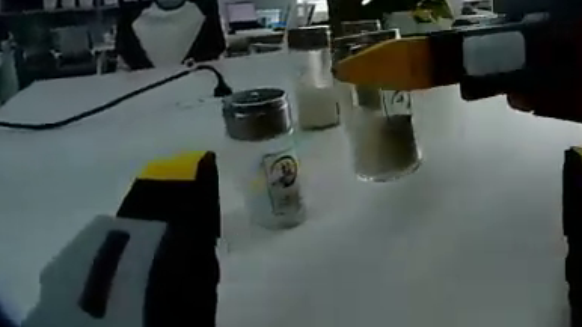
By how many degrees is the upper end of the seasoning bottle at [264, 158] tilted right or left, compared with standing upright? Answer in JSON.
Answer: {"direction": "none", "degrees": 0}
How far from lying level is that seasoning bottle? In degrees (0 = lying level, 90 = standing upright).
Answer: 87°
